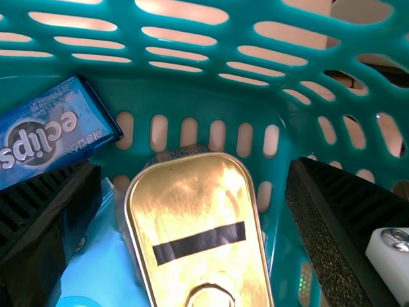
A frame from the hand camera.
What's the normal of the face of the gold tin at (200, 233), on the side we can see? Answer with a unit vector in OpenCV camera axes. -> (0.17, 0.08, -0.98)
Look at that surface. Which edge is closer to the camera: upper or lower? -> The upper edge.
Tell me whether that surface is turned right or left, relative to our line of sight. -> Right.
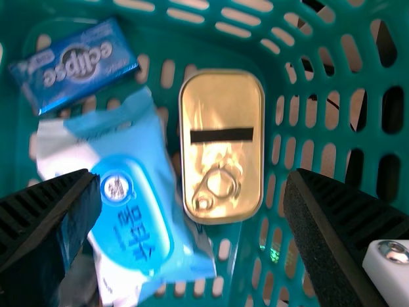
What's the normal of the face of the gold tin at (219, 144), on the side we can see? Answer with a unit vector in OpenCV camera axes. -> (0.15, 0.16, -0.98)
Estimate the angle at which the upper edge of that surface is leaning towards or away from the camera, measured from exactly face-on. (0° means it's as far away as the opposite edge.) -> Towards the camera by 7°.
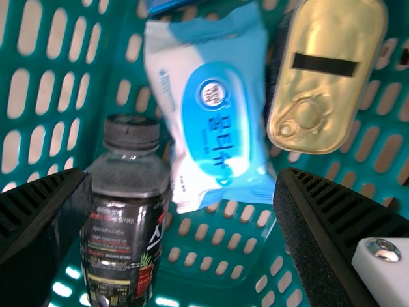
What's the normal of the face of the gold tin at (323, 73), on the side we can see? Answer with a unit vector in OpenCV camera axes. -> (-0.01, 0.32, -0.95)
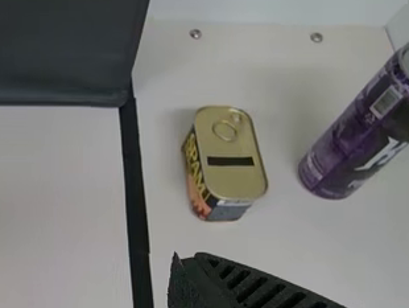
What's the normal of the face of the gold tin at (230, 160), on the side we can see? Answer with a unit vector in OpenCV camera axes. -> (0.25, -0.54, -0.80)
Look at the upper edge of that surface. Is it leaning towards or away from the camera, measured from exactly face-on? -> Away from the camera.
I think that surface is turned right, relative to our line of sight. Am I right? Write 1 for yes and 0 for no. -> 1
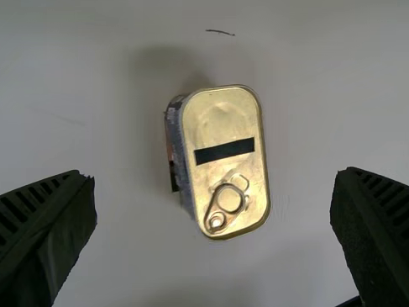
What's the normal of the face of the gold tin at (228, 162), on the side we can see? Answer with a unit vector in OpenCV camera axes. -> (0.36, 0.12, -0.93)
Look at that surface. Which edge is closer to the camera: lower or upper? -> The upper edge.
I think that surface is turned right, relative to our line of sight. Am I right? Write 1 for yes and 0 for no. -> 1
